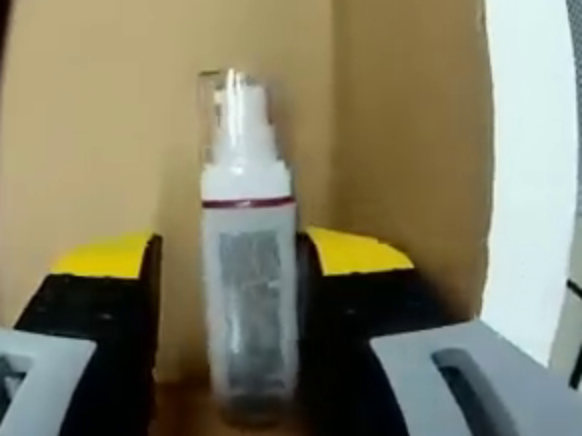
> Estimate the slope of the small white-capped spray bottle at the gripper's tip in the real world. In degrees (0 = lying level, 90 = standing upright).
14°
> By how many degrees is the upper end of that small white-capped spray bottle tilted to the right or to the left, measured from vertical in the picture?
5° to the left
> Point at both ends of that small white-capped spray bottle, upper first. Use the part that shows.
(x=233, y=70) and (x=261, y=426)
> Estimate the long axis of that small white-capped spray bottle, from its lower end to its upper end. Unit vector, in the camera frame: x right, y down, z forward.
(-0.11, -0.99, 0.06)
